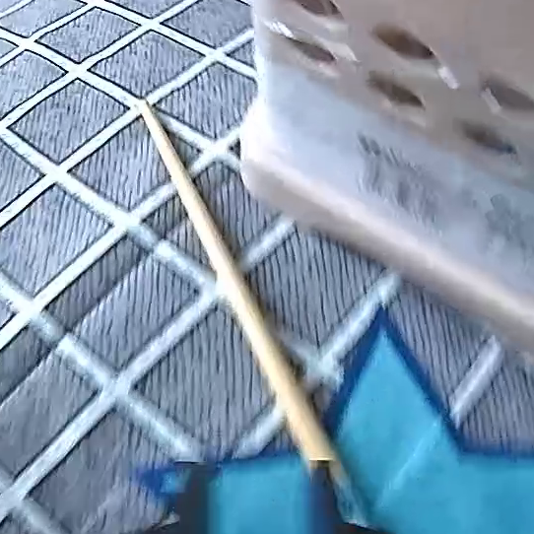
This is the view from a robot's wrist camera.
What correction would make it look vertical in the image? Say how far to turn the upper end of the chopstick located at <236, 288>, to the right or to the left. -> Turn it 27° right
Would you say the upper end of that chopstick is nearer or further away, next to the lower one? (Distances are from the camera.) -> Further away
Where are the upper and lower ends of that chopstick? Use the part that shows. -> <141, 99> and <330, 477>
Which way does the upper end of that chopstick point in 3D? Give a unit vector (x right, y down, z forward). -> [-0.42, -0.78, 0.47]
